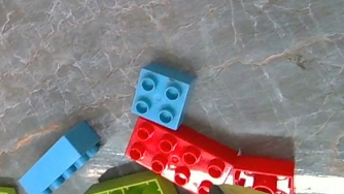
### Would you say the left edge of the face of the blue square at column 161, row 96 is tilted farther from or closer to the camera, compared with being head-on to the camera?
Farther.

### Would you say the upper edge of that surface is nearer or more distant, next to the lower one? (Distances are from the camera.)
Nearer.

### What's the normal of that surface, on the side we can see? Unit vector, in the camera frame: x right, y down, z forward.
[-0.28, 0.27, -0.92]

